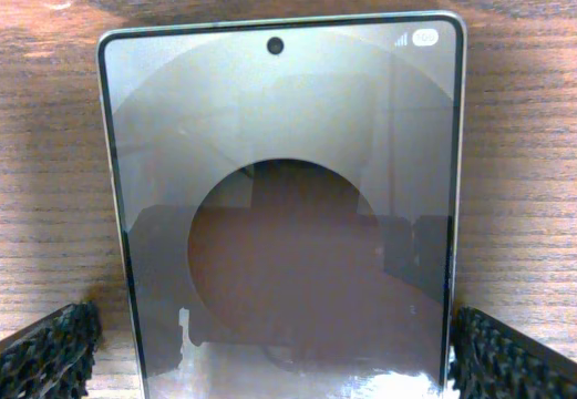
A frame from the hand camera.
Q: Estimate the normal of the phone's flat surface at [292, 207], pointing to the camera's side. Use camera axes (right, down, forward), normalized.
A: (-0.01, 0.22, -0.98)
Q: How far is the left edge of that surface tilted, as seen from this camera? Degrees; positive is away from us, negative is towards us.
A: 0
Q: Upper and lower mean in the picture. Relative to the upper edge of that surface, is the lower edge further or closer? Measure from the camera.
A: further
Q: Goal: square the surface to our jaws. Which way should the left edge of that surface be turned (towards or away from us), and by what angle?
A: turn it 1° towards us
